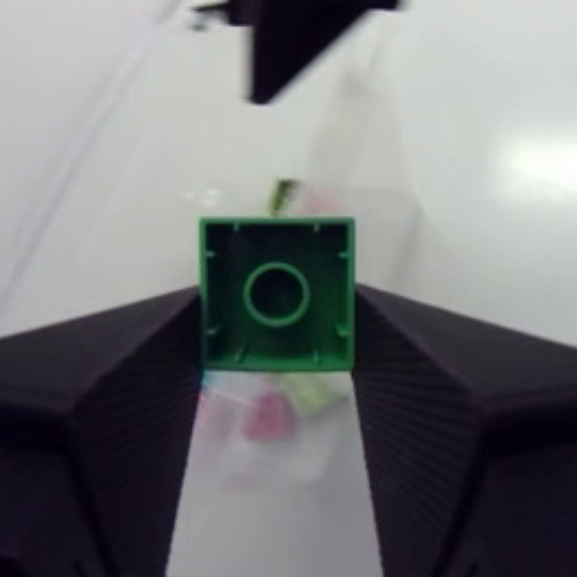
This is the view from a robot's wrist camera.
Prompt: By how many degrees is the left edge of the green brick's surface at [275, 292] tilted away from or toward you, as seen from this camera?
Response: 3 degrees away

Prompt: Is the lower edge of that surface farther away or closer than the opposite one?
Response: farther away

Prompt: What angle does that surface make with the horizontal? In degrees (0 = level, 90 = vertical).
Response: 41 degrees

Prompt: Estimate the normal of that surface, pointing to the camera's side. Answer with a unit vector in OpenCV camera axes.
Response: x=-0.02, y=0.18, z=-0.98

